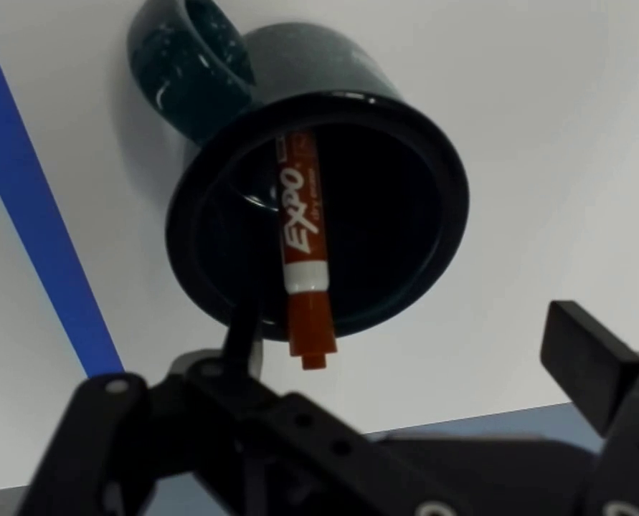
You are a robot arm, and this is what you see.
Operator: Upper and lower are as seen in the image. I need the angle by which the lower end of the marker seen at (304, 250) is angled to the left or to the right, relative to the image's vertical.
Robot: Right by 4 degrees
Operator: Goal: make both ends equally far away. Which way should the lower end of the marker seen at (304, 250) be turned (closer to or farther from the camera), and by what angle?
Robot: Turn it farther from the camera by 7 degrees
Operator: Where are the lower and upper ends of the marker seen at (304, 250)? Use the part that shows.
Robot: (312, 369) and (297, 130)
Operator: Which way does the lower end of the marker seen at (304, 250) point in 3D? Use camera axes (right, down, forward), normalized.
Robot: x=0.06, y=0.99, z=-0.09
